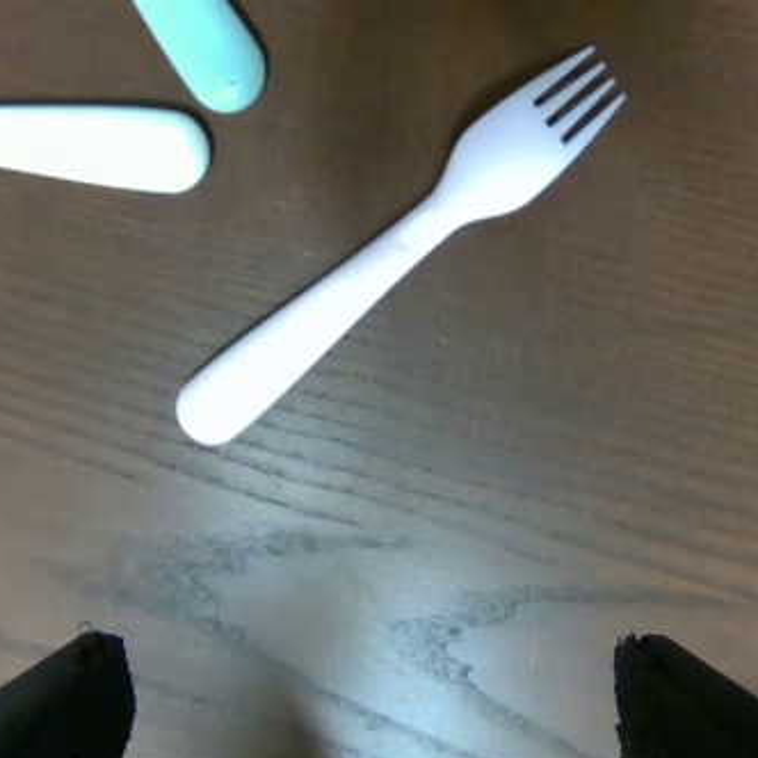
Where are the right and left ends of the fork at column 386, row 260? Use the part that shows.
column 609, row 72 and column 184, row 430

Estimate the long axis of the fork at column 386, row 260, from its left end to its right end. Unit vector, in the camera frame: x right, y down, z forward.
x=0.77, y=-0.61, z=-0.21

